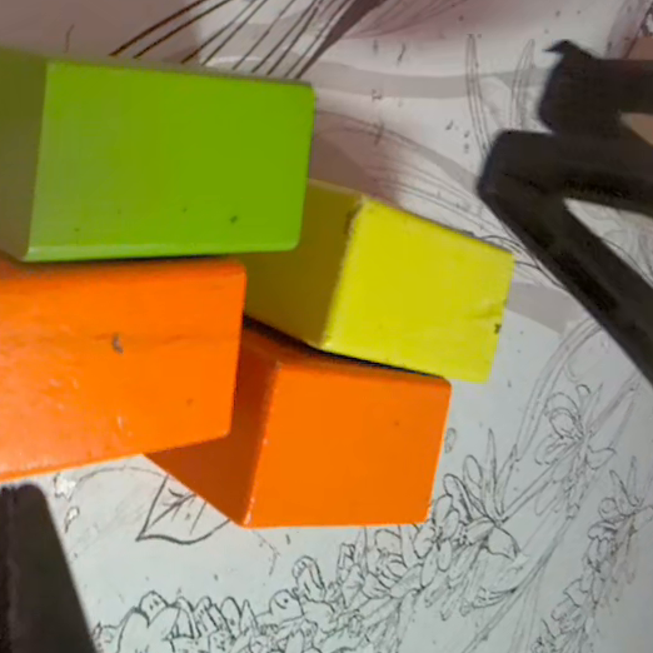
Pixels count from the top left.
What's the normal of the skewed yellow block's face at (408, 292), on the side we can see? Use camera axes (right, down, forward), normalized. x=0.76, y=0.30, z=-0.58
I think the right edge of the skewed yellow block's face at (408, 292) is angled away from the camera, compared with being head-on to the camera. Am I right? Yes
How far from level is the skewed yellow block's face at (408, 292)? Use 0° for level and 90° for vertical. 1 degree
